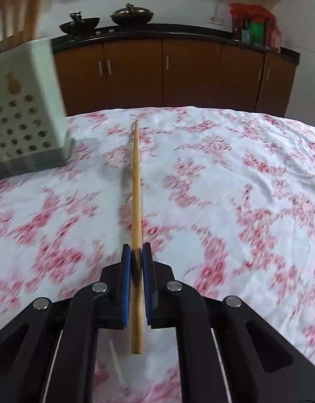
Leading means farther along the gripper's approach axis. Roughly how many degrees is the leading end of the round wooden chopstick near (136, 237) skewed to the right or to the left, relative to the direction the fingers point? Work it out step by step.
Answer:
Ends: upper (136, 120); lower (137, 353)
Axis, lower to upper (right, down, forward): (-0.08, -0.76, 0.65)
Fingers: (-0.11, -0.26, 0.96)
Result: 0°
